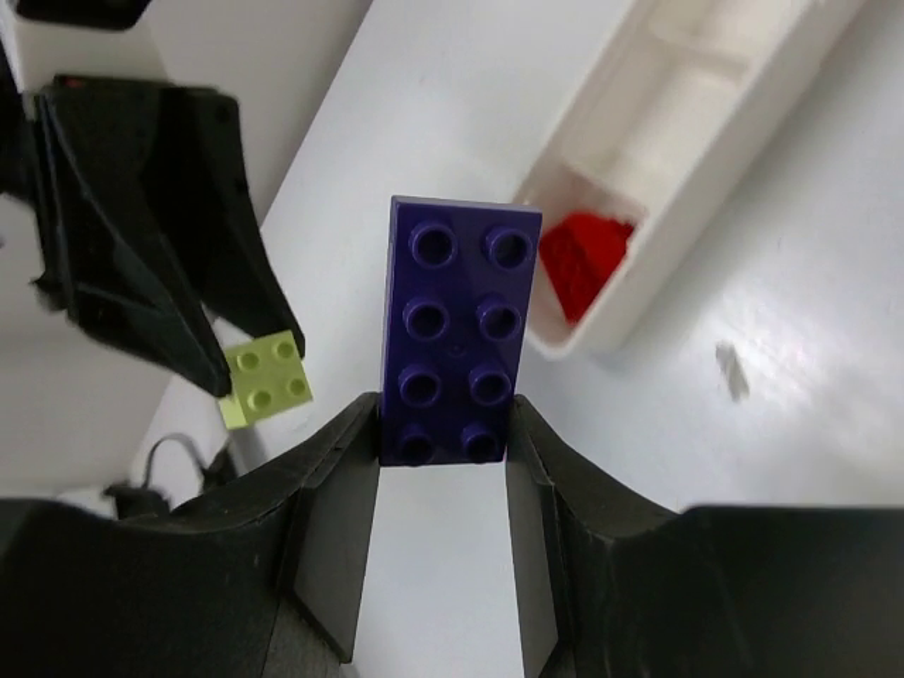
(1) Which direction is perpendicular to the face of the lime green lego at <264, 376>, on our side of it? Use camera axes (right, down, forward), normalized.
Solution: [0.49, -0.15, -0.86]
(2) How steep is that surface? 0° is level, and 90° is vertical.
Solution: 73 degrees
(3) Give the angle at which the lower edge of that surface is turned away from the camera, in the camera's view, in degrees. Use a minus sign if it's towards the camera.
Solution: -5
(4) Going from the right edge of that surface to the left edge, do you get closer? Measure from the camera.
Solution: yes
